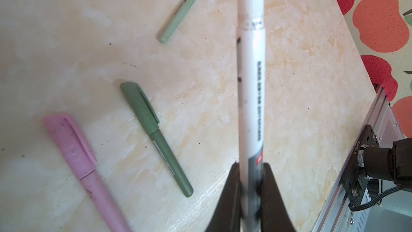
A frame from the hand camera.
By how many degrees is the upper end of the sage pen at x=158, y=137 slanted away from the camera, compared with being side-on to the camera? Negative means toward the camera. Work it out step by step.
Ends: upper x=126, y=81; lower x=190, y=195
Axis, lower to upper (right, down, forward): (-0.49, -0.85, -0.20)
Result: -10
